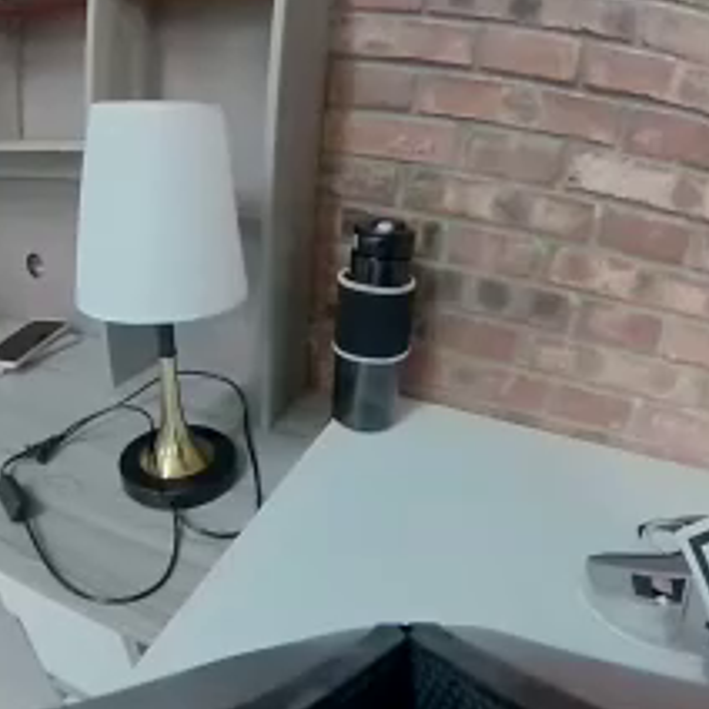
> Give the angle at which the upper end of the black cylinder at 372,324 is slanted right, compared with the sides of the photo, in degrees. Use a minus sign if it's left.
8
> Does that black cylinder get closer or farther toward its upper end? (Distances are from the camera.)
closer
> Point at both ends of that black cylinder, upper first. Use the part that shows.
387,217 and 359,429
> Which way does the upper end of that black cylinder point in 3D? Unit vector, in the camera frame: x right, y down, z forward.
x=0.11, y=-0.92, z=-0.37
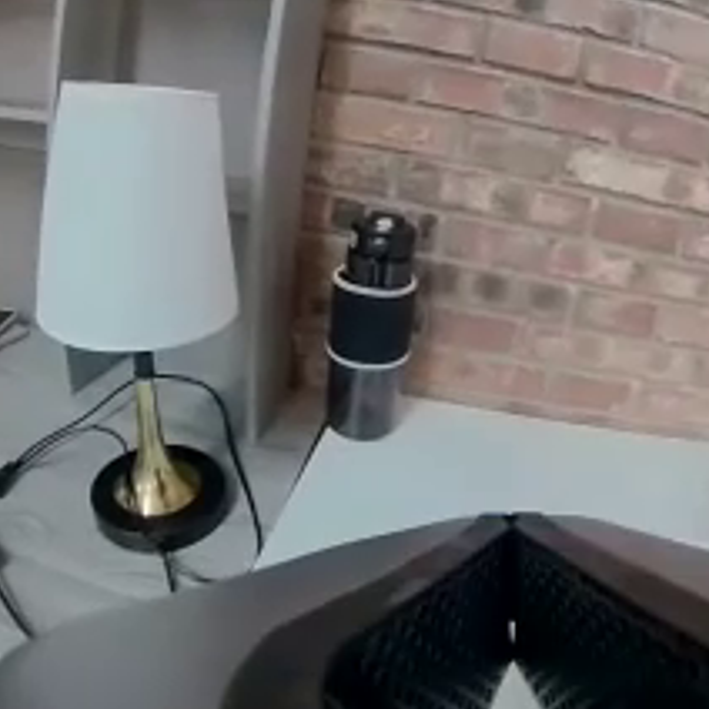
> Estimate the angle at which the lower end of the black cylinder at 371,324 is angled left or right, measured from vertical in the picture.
left by 7 deg
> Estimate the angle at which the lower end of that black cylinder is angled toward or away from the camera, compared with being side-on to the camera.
away from the camera by 23 deg
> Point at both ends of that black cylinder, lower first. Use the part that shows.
357,439 and 387,212
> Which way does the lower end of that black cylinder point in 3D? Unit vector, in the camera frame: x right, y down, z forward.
x=-0.10, y=0.90, z=0.43
